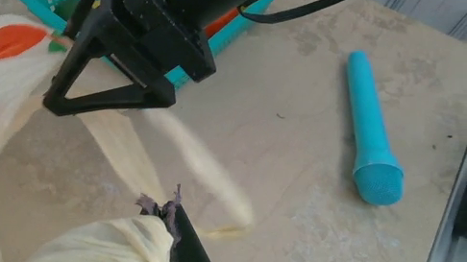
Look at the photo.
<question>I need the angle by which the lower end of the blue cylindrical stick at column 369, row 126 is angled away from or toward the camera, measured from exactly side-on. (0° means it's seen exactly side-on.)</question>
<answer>43 deg toward</answer>
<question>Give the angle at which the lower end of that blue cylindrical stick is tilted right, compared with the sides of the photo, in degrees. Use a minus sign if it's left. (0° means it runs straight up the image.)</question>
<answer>11</answer>
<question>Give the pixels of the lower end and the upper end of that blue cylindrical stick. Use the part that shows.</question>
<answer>column 384, row 205 and column 354, row 51</answer>
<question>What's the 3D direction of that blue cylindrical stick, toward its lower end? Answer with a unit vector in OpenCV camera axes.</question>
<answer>x=-0.11, y=0.75, z=-0.65</answer>
